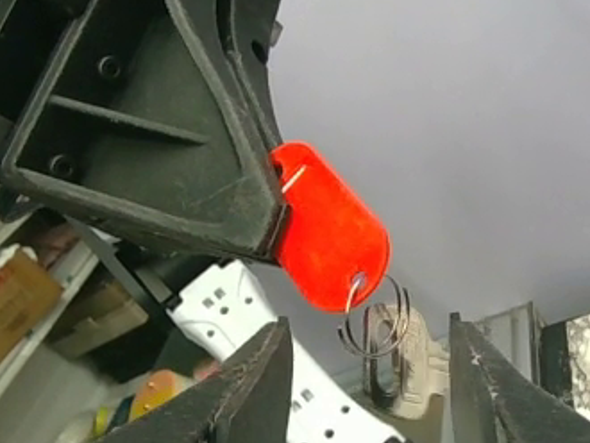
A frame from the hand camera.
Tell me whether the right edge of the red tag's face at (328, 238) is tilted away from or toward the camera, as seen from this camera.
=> Toward
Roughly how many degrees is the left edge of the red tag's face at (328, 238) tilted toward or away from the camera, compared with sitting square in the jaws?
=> Away by 29 deg
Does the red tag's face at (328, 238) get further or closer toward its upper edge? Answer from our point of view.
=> Further
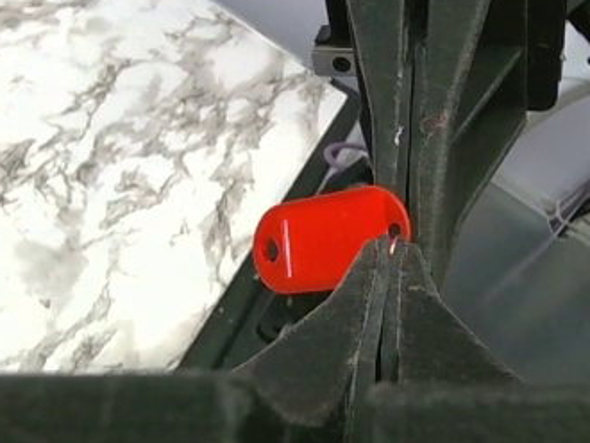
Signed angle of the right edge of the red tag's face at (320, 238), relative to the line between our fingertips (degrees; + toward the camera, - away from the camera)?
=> 18
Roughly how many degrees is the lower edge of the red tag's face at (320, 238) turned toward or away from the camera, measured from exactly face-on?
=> Away by 12 deg
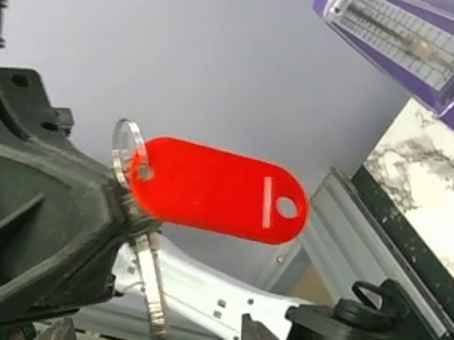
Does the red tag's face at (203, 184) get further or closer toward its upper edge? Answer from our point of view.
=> Further
